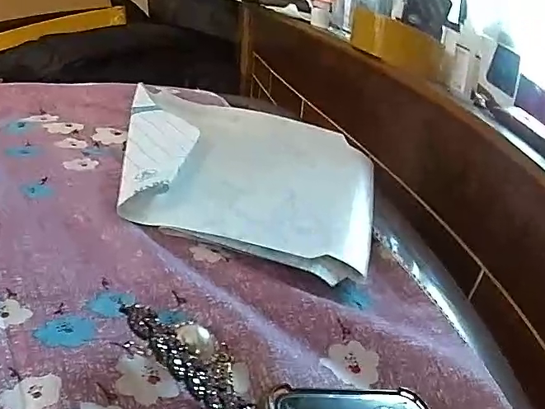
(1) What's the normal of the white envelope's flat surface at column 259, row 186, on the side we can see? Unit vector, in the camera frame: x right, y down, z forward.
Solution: [0.24, -0.86, -0.45]
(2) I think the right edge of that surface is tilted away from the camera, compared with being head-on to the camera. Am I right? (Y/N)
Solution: Y
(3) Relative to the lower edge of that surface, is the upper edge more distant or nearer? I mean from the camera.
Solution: More distant
